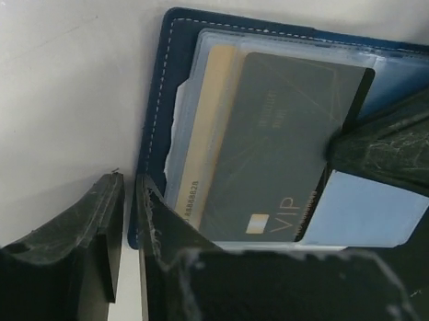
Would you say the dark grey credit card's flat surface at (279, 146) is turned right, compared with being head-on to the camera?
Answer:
Yep.
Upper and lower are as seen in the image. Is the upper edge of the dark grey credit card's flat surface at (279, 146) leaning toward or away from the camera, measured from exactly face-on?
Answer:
Toward.
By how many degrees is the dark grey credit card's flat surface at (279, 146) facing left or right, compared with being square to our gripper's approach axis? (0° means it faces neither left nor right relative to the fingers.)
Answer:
Right by 8 degrees.
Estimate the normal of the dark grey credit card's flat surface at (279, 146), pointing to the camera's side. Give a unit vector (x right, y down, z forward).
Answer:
x=0.29, y=0.42, z=-0.86
